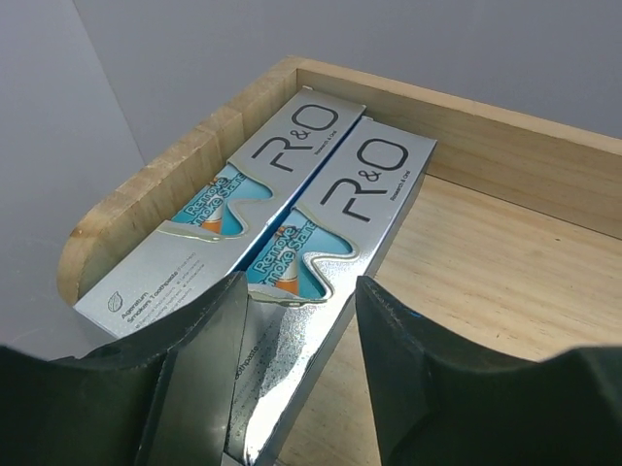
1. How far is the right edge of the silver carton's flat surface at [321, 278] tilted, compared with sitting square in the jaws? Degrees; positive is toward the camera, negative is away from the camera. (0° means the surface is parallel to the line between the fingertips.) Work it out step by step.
Normal (right, down, forward): [-0.01, -0.64, -0.77]
Line between the fingertips: [1.00, 0.00, 0.02]
Result: 2
